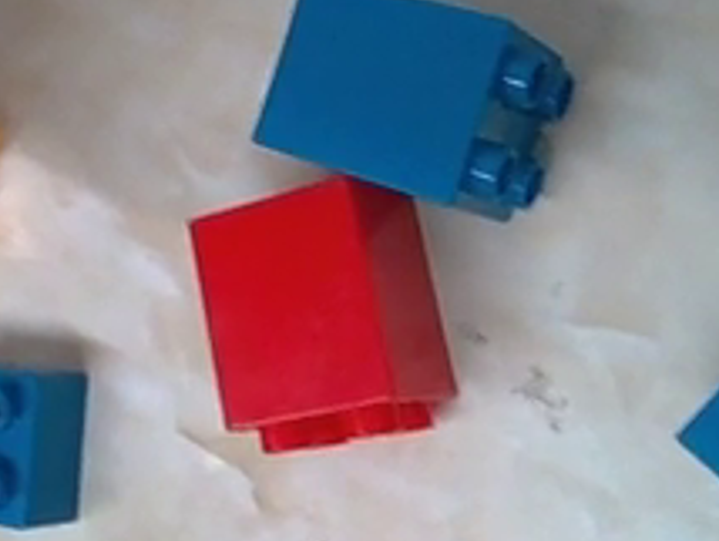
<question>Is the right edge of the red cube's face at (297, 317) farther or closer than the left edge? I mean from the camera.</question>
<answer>closer</answer>
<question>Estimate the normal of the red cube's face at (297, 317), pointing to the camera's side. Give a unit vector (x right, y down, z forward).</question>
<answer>[-0.38, -0.07, -0.92]</answer>
